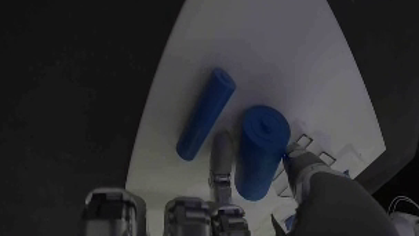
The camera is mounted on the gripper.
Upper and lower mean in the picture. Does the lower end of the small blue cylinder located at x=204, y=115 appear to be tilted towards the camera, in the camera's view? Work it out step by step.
Ends: lower x=181, y=157; upper x=228, y=74
Axis, upper to lower (right, down, forward): x=-0.51, y=0.70, z=0.49
Result: no

